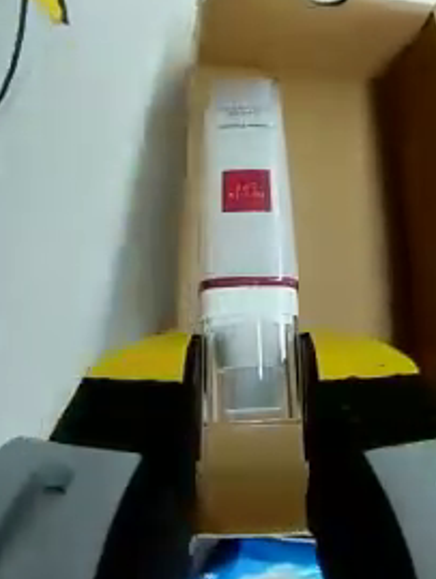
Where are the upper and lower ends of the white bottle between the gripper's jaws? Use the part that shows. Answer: [242, 78] and [254, 420]
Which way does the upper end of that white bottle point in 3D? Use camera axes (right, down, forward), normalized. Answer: [0.00, -0.96, 0.29]
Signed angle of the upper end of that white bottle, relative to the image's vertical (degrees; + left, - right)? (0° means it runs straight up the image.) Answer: 2
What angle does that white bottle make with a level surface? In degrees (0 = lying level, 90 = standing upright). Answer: 9°
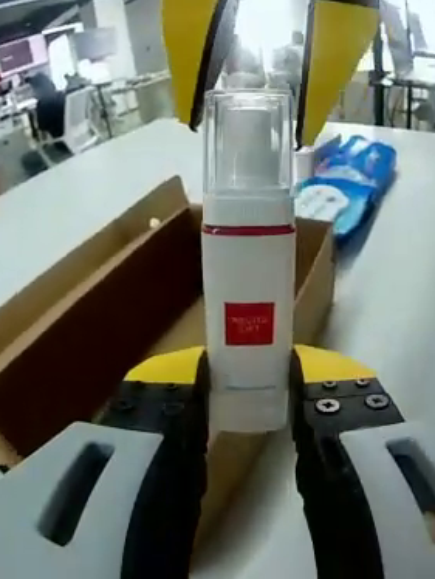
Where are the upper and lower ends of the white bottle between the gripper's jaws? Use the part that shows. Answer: [249, 90] and [248, 431]
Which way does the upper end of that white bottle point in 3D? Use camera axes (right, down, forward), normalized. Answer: [-0.02, -0.94, -0.33]
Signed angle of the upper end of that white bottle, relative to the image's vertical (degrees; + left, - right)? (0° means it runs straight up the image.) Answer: 0
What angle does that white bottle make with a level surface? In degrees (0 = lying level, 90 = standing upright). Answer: 65°
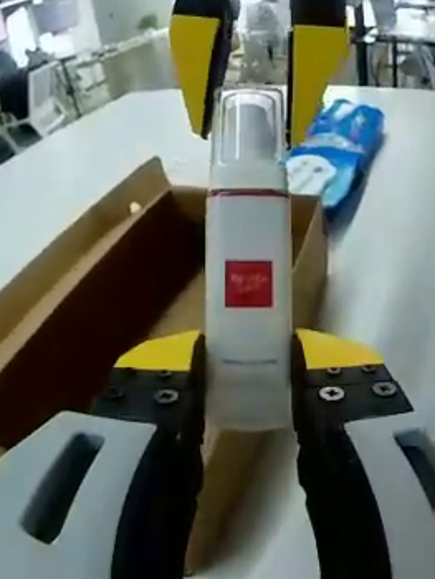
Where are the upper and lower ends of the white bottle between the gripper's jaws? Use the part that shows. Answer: [246, 88] and [248, 429]
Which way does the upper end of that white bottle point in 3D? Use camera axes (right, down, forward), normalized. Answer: [0.01, -1.00, 0.03]
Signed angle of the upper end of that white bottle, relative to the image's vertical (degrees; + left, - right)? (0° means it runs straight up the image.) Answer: 0
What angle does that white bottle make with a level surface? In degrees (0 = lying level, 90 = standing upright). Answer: 39°
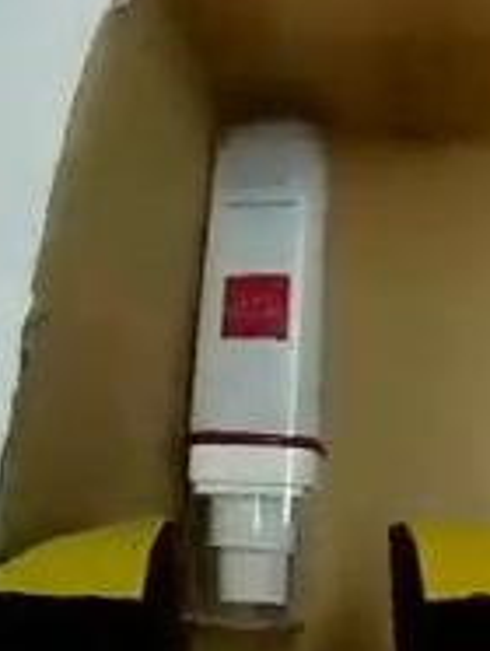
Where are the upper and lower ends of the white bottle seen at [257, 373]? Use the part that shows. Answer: [279, 122] and [235, 623]
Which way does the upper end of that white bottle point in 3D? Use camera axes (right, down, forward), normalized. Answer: [0.09, -0.96, 0.25]
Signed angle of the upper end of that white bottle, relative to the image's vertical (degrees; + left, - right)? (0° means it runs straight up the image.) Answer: -5
